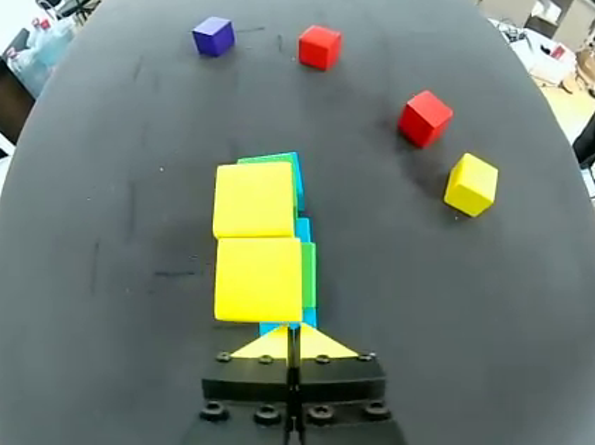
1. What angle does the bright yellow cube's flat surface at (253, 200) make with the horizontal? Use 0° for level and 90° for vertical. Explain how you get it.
Normal (right, down, forward): [0.00, -0.31, -0.95]
Up: [0.00, -0.34, -0.94]
Result: 2°
